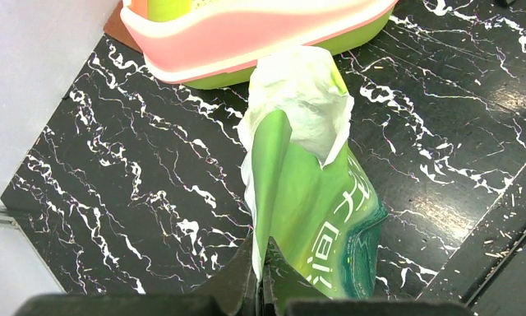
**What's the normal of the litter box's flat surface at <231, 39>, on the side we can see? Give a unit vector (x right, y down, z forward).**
x=-0.02, y=0.86, z=-0.50

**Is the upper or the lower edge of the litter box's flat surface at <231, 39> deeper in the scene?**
the lower edge

